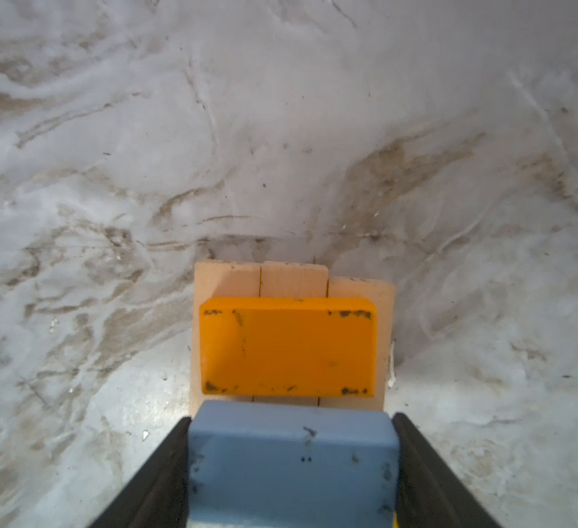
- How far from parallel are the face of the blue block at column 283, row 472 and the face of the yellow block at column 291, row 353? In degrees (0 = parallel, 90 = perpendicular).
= 4 degrees.
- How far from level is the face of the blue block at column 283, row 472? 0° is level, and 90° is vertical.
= 5 degrees.
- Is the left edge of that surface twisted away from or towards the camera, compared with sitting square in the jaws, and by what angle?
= 2 degrees away.
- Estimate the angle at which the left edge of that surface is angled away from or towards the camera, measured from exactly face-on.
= 3 degrees away.
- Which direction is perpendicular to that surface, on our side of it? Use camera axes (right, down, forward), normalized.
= x=-0.04, y=0.00, z=-1.00
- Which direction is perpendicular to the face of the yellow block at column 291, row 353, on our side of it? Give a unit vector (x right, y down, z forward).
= x=-0.03, y=0.07, z=-1.00
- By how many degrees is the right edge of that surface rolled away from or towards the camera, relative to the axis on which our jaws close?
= 1 degree towards.
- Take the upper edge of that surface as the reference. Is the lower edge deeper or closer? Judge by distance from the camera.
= Deeper.
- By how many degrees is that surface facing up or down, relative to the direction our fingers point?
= 23 degrees up.
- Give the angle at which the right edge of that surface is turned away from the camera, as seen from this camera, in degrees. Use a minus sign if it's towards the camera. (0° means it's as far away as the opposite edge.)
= -1
